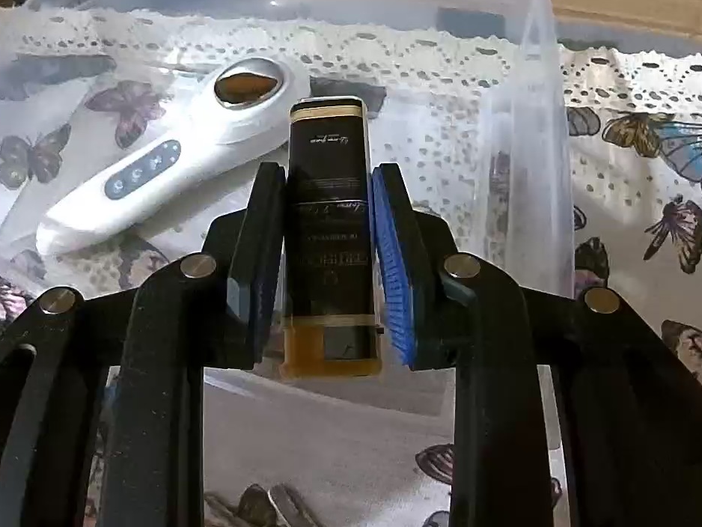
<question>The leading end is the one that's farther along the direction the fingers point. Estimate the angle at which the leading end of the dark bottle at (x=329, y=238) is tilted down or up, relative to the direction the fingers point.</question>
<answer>Up by 36°.</answer>
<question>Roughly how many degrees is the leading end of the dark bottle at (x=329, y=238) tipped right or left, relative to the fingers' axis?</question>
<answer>0°.</answer>
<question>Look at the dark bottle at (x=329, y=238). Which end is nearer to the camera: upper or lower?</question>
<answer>The lower end.</answer>
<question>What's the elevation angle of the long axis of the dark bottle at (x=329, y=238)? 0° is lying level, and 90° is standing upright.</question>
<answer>5°.</answer>
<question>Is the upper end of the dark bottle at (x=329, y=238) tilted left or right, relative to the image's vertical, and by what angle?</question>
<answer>0°.</answer>
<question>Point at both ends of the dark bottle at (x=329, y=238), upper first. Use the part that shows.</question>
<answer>(x=328, y=96) and (x=330, y=378)</answer>
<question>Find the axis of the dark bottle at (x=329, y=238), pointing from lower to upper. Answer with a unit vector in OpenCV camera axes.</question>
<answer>(-0.03, -0.96, 0.26)</answer>
